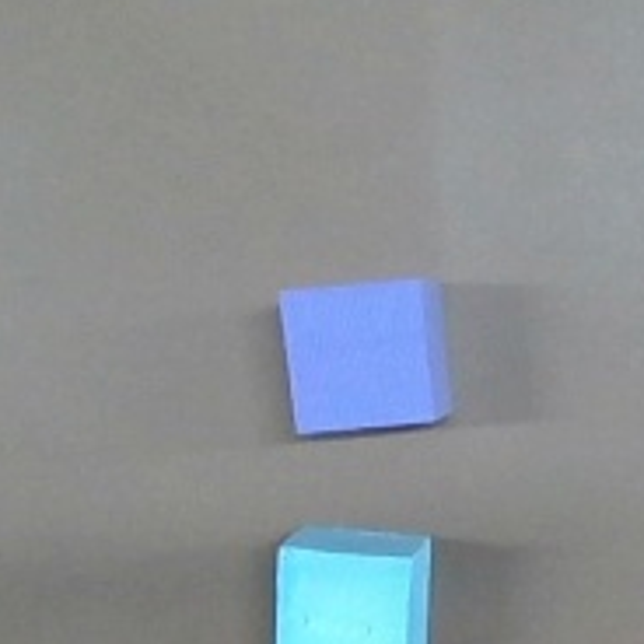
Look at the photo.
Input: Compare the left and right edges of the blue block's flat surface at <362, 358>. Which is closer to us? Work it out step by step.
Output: Normal (right, down, forward): x=-0.24, y=0.06, z=-0.97
Result: the right edge
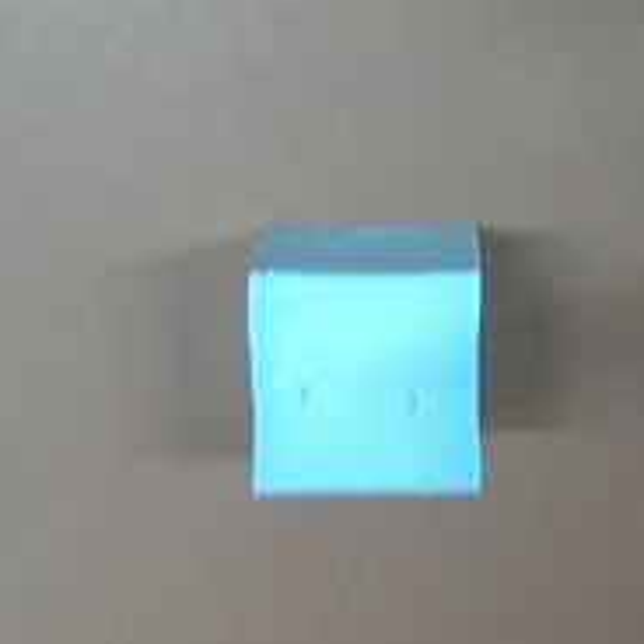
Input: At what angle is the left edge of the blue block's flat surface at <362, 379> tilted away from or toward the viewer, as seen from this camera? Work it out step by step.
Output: Normal (right, down, forward): x=-0.05, y=0.24, z=-0.97
Result: away from the viewer by 1 degree
